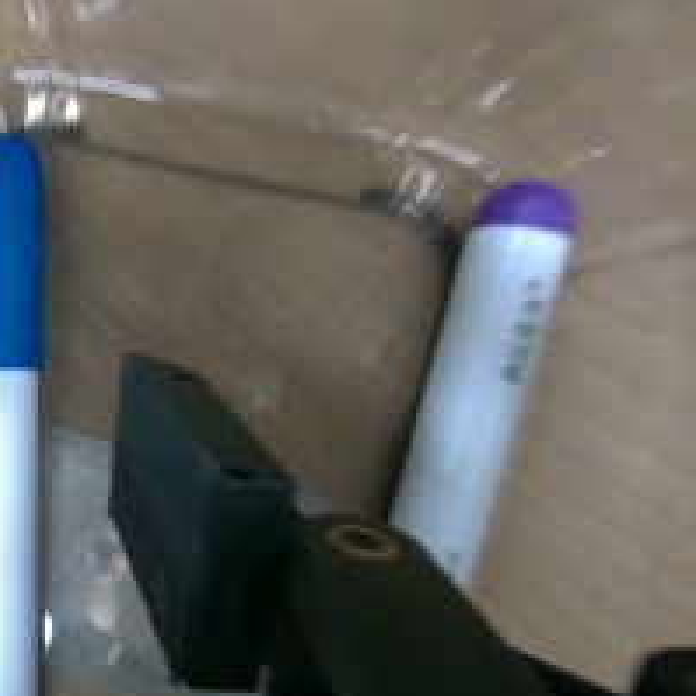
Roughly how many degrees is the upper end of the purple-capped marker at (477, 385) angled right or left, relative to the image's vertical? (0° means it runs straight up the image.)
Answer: 16 degrees right
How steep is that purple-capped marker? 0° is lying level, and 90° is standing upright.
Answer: 0 degrees
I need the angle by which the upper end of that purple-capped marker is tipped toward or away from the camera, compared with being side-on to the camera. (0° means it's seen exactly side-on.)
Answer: 7 degrees away
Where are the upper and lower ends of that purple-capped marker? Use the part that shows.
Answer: (533, 182) and (424, 576)
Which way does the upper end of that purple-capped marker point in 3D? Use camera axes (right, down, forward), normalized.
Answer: x=0.23, y=-0.97, z=0.12
